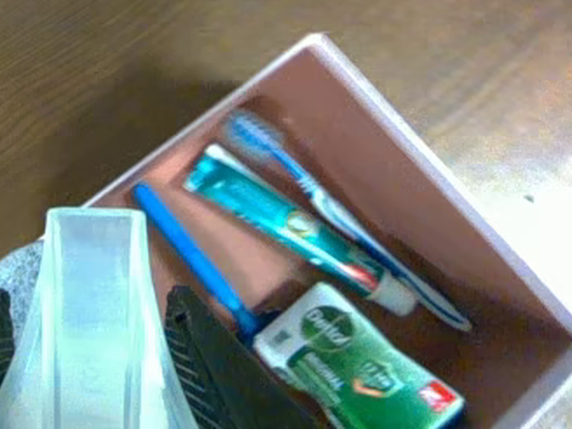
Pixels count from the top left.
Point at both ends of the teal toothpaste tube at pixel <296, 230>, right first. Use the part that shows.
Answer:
<413, 307> and <196, 163>
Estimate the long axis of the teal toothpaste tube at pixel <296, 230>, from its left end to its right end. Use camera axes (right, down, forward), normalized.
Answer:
[0.83, 0.55, 0.11]
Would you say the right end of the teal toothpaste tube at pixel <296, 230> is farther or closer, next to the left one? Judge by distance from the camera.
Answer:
Farther.
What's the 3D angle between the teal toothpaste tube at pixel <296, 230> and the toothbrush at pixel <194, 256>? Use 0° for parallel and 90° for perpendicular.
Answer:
16 deg.
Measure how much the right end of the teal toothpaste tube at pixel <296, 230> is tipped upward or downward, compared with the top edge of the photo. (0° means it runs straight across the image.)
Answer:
34 deg down.
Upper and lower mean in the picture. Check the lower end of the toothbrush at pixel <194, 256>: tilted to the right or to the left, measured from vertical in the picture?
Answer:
Right.
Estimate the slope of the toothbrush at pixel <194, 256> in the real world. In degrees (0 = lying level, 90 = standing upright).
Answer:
3 deg.
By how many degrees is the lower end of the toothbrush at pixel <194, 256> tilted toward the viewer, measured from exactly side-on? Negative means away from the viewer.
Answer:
-1
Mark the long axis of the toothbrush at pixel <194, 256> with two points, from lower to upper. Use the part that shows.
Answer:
<257, 334> and <136, 185>
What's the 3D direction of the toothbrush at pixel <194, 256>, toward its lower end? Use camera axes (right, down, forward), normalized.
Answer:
[0.65, 0.76, 0.05]
